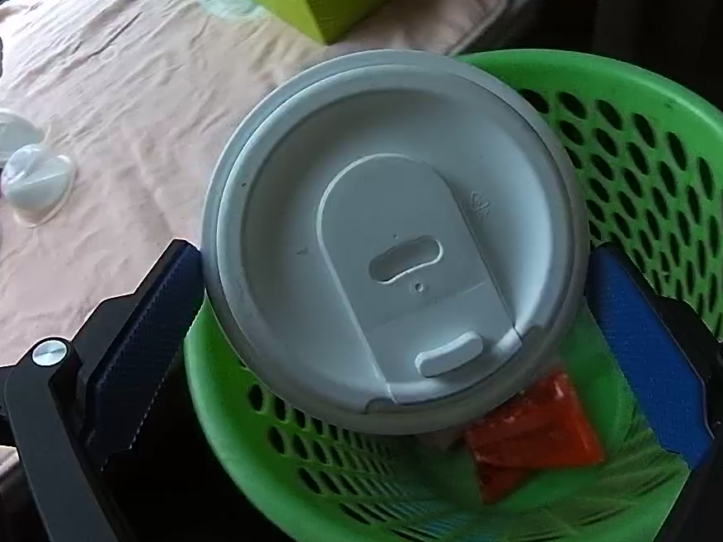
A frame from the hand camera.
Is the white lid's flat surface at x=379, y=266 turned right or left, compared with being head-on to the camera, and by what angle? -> 3 degrees left
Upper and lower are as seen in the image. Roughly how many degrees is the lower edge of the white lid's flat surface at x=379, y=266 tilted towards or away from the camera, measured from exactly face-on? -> 2 degrees away
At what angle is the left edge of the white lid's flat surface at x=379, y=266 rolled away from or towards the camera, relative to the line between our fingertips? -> 1 degree away
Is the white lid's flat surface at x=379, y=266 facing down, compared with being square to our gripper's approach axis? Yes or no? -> no
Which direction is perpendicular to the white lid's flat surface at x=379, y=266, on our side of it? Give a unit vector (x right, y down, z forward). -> (-0.08, 0.04, -1.00)
